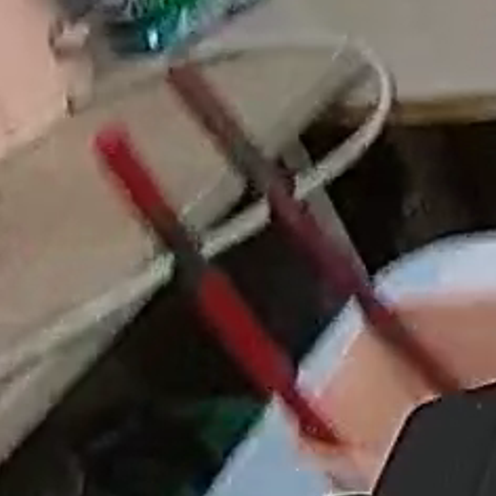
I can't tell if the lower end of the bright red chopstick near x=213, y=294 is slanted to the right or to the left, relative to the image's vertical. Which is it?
Right
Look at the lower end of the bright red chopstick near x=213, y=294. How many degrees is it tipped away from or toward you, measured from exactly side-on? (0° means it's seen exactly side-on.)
25 degrees away
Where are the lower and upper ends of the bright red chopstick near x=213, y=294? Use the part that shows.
x=334, y=454 and x=101, y=129
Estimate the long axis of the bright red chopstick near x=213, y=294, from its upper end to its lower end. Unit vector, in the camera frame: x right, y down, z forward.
x=0.52, y=0.75, z=0.41
